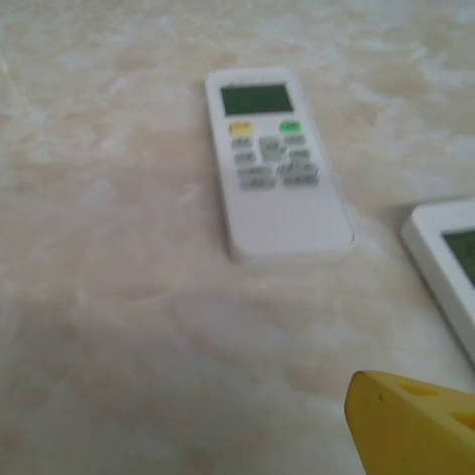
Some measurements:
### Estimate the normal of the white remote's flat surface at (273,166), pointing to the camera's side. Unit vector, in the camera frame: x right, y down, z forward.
[0.12, -0.55, -0.83]

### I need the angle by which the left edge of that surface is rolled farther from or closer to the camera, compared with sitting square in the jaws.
farther by 4 deg

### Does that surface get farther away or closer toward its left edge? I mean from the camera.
closer

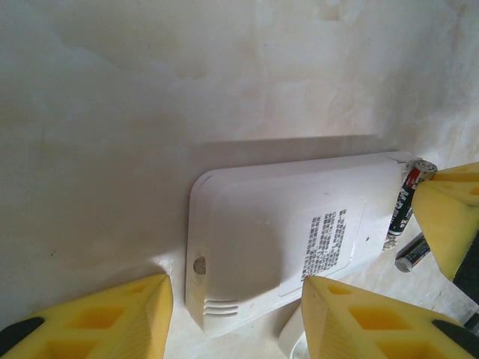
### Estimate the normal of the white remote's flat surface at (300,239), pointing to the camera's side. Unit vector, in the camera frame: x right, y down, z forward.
[0.57, 0.28, -0.77]

